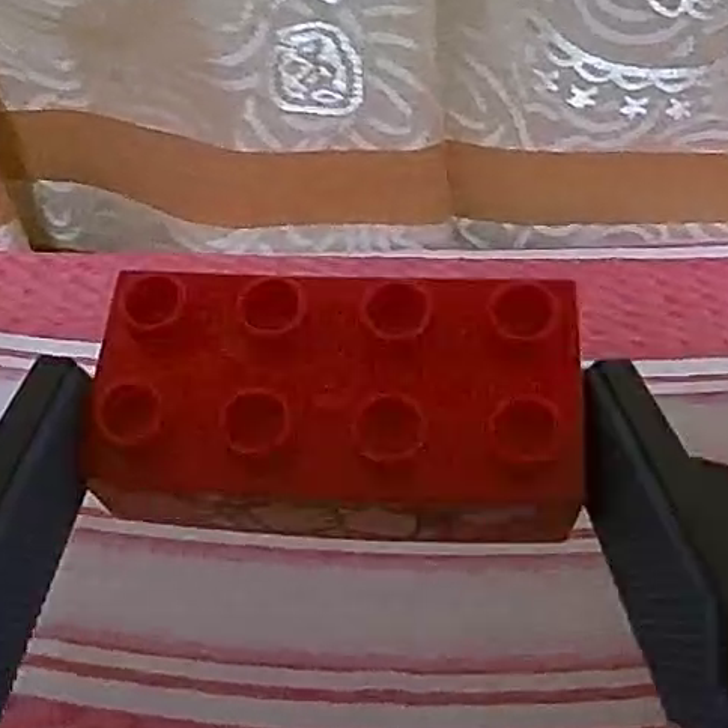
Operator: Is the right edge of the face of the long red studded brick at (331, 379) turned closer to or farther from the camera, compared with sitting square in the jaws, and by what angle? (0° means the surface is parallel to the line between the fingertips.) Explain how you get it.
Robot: Normal (right, down, forward): x=0.01, y=-0.41, z=-0.91
Line between the fingertips: x=1.00, y=0.00, z=0.04
Result: closer to the camera by 2 degrees
